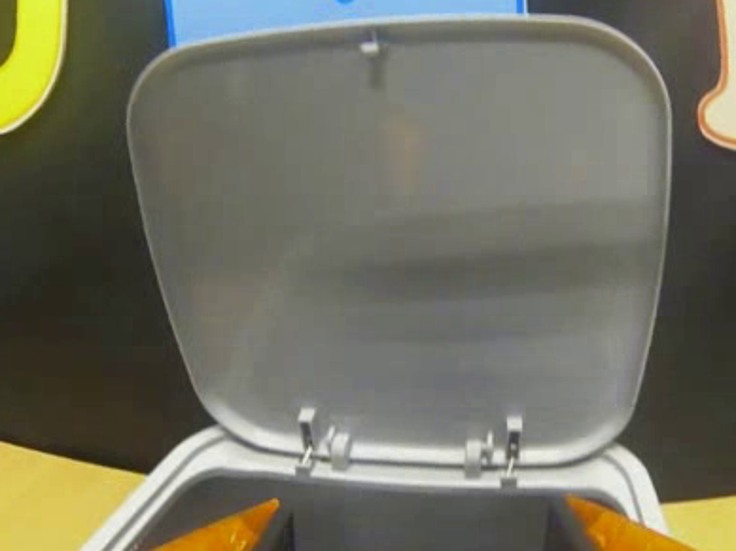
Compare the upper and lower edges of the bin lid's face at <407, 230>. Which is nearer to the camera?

upper

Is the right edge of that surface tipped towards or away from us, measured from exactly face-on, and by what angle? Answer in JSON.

{"direction": "towards", "degrees": 7}

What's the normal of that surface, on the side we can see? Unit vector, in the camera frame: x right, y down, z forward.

[-0.17, 0.42, -0.89]

